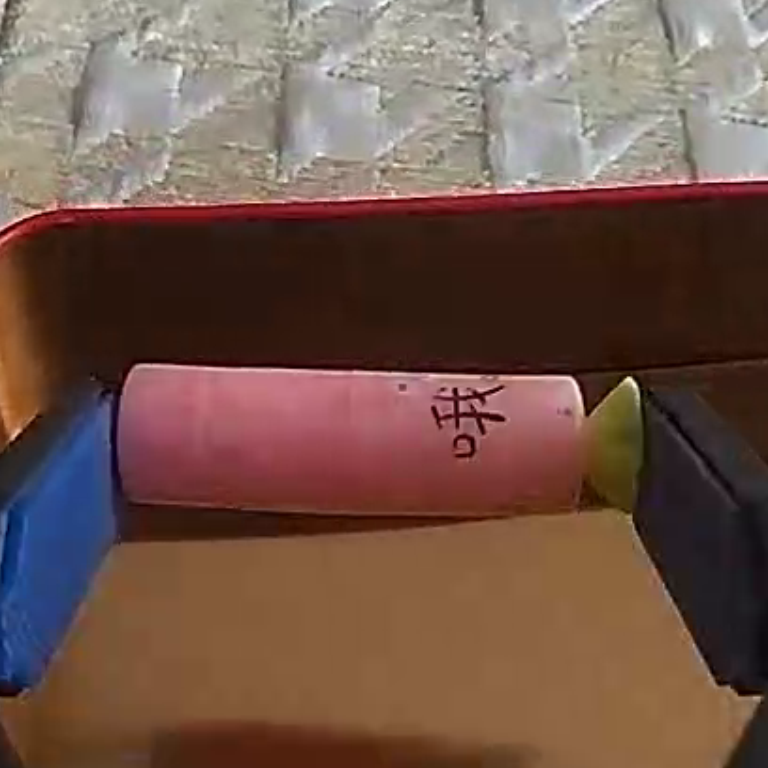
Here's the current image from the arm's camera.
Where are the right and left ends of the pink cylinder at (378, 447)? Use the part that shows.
(639, 458) and (116, 426)
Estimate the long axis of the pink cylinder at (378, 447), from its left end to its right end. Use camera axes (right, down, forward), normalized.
x=1.00, y=0.06, z=0.02
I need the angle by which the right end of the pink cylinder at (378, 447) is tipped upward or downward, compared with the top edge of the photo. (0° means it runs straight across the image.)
down by 4°
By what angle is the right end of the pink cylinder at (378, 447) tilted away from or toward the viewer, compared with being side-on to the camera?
away by 1°
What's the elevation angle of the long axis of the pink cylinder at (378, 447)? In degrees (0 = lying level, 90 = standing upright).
0°
